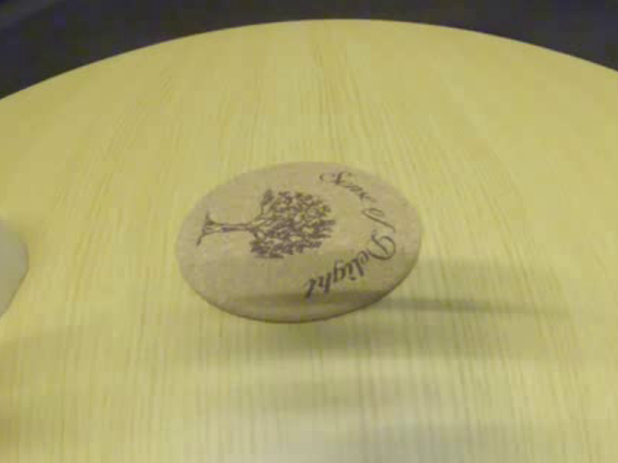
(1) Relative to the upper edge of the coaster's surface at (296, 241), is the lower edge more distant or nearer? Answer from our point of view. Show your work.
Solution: Normal (right, down, forward): [-0.06, -0.66, -0.75]
Result: Nearer
